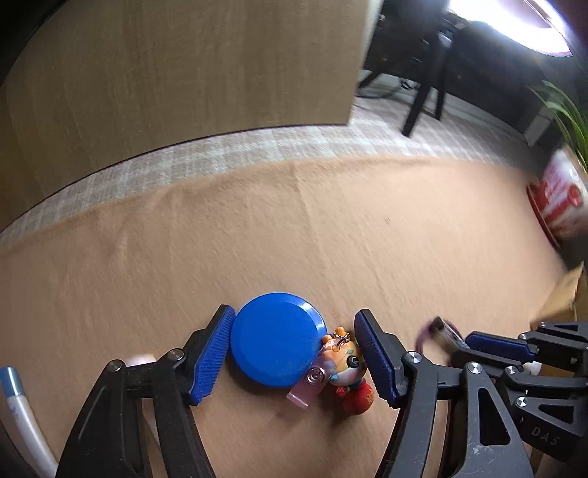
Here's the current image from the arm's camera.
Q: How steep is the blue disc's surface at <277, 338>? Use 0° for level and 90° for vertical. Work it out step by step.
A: Normal (right, down, forward): x=-0.02, y=-0.47, z=-0.88
Up: x=0.10, y=-0.48, z=-0.87
Result: 7 deg
